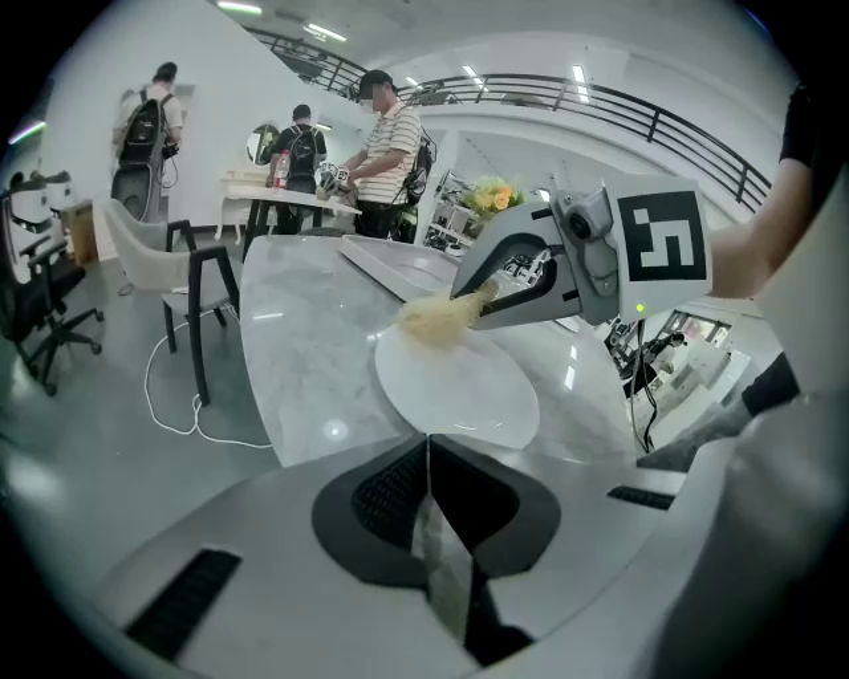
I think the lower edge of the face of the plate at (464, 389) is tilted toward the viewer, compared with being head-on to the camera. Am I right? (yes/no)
yes

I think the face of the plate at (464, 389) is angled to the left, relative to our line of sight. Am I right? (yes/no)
no

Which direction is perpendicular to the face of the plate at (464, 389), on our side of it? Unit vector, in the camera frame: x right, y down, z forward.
x=0.32, y=-0.77, z=-0.55

